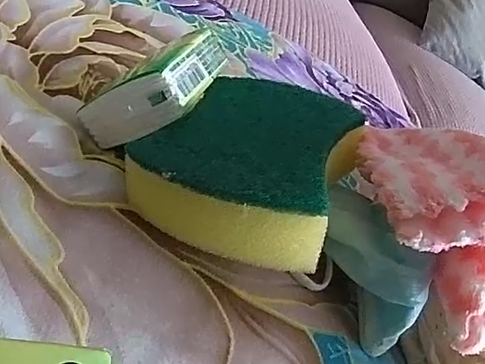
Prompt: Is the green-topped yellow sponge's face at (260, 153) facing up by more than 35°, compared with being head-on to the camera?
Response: yes

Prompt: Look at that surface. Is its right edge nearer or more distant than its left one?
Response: more distant

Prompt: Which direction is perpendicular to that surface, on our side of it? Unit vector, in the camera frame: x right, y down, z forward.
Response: (0.09, -0.81, -0.58)

